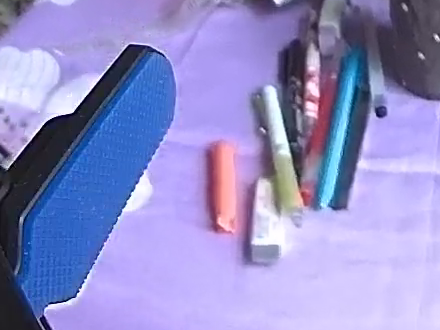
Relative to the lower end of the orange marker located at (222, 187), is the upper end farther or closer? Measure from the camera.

Farther

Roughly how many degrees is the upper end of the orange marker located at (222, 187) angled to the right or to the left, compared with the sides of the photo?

To the left by 4°

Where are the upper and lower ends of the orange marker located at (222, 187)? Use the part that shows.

(220, 140) and (226, 234)

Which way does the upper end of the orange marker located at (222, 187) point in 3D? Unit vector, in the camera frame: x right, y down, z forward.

(-0.02, -0.77, 0.64)

